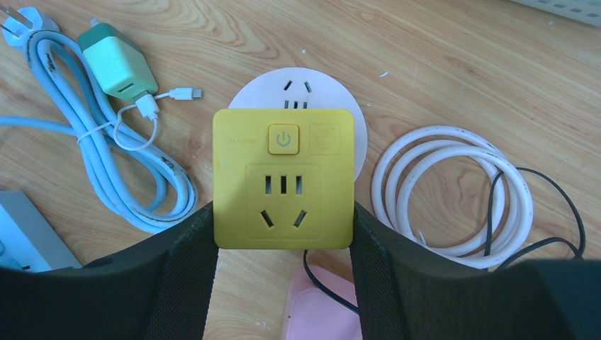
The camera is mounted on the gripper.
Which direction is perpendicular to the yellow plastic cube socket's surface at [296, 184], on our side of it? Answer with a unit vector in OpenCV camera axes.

(0.02, 0.05, -1.00)

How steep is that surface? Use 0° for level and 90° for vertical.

8°.

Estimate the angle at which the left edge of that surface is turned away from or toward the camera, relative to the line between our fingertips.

1° toward.

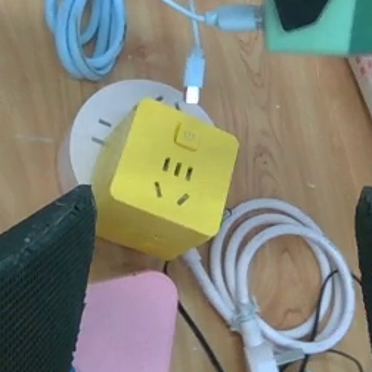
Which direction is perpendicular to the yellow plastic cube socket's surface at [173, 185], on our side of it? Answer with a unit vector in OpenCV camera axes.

(0.40, -0.29, -0.87)

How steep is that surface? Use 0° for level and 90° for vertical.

2°.

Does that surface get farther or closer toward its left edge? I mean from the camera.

Closer.

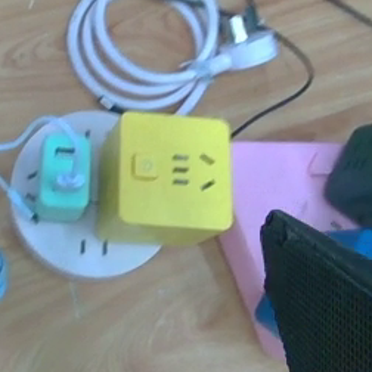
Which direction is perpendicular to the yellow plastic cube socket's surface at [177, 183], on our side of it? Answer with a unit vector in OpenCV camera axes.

(0.32, -0.23, -0.92)

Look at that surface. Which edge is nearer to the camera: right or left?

Left.

